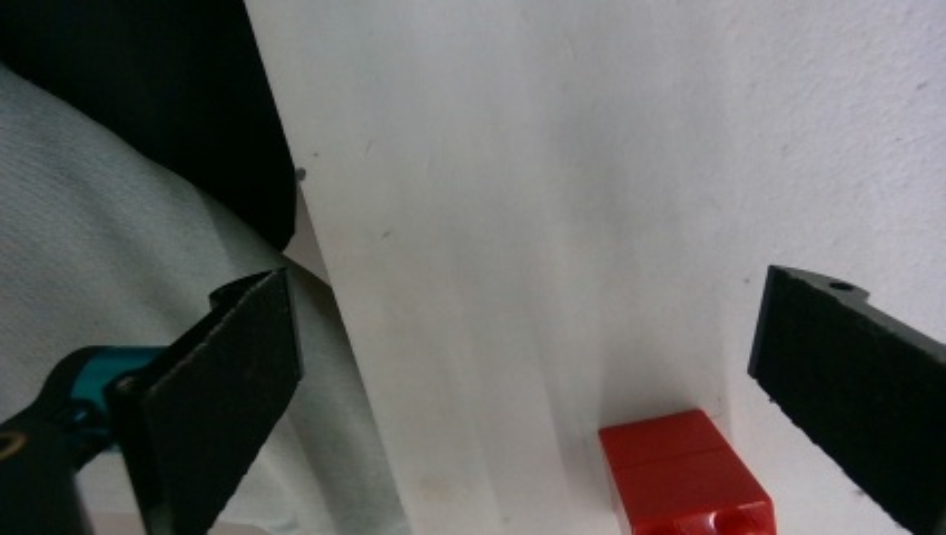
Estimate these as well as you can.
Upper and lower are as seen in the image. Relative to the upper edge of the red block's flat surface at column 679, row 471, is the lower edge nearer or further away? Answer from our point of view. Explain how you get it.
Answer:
Normal (right, down, forward): (-0.23, -0.95, -0.22)
Result: Nearer.
